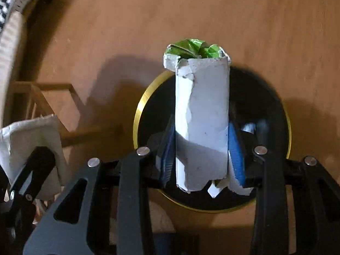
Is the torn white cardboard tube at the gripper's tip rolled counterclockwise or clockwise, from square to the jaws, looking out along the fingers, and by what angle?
0 degrees.

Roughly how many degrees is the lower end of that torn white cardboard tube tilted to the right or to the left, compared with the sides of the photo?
0 degrees.

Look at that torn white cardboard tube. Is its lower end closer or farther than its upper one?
Farther.

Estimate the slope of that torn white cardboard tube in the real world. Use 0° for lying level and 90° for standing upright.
11 degrees.

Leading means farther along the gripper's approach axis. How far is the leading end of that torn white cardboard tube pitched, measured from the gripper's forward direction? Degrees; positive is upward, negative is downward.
71

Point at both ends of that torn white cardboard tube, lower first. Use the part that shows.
(201, 193) and (202, 45)

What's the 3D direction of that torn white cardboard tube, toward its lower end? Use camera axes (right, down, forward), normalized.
(0.01, 0.98, 0.22)

